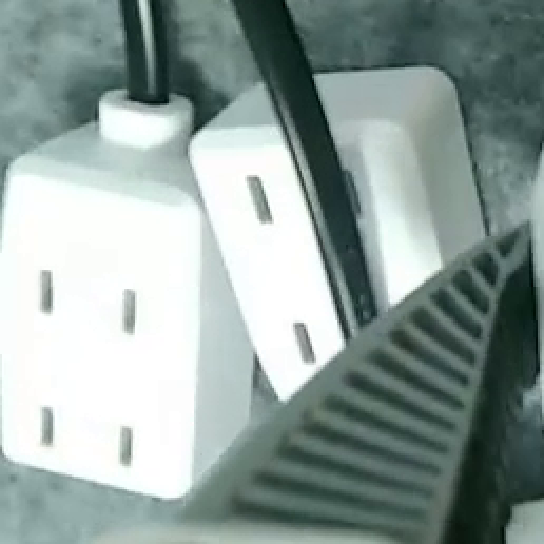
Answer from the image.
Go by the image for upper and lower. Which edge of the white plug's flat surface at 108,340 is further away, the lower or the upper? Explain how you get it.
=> Normal (right, down, forward): [-0.45, 0.42, -0.79]
Result: the lower edge
